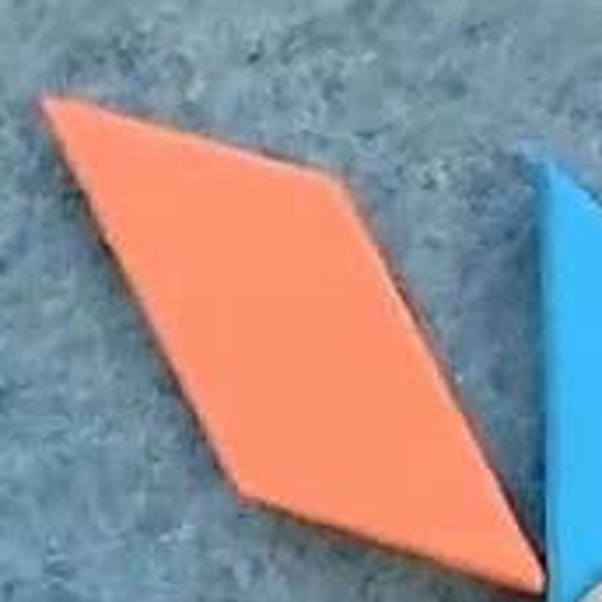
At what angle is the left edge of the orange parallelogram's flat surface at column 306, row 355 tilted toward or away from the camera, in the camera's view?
away by 7°
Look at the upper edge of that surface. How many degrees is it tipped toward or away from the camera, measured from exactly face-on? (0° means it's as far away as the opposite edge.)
away by 7°
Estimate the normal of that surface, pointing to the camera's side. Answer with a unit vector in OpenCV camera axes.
x=-0.12, y=-0.15, z=-0.98
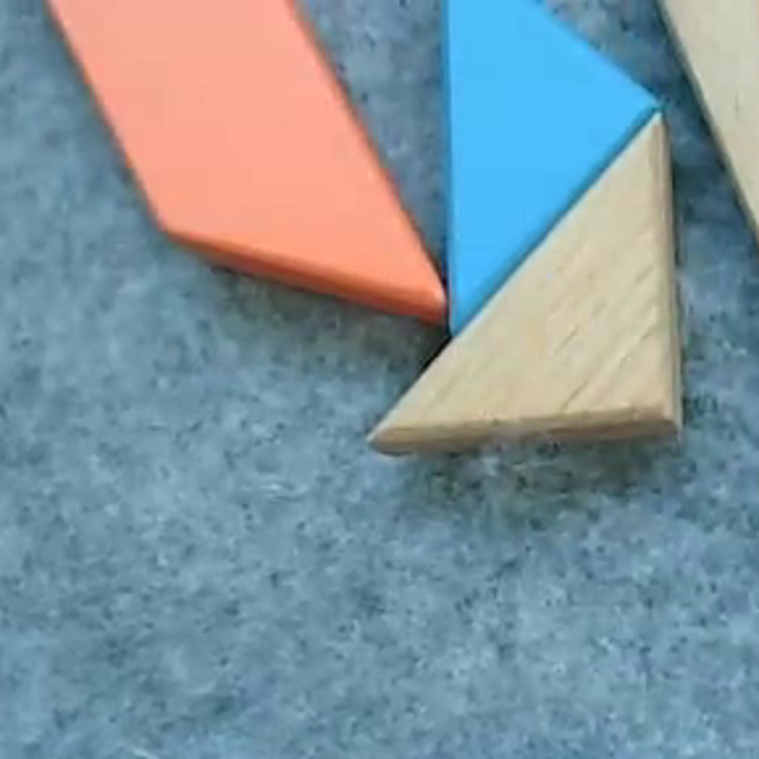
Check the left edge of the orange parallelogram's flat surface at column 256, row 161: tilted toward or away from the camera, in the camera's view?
away
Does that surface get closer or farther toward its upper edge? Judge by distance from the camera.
farther
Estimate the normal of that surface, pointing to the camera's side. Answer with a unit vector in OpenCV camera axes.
x=-0.34, y=-0.27, z=-0.90
